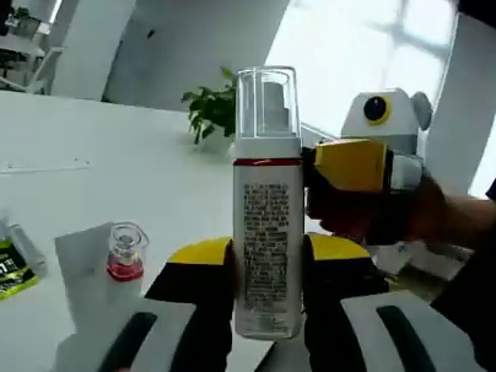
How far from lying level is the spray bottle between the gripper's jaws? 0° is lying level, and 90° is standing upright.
60 degrees
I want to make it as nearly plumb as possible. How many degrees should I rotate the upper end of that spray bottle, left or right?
turn it right by 26 degrees
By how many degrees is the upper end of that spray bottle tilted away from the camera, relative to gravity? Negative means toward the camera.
18
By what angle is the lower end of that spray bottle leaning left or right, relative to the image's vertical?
0 degrees
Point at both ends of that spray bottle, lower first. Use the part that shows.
(268, 339) and (266, 66)
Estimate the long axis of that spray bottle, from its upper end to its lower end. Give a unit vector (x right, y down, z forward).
x=0.00, y=1.00, z=0.01
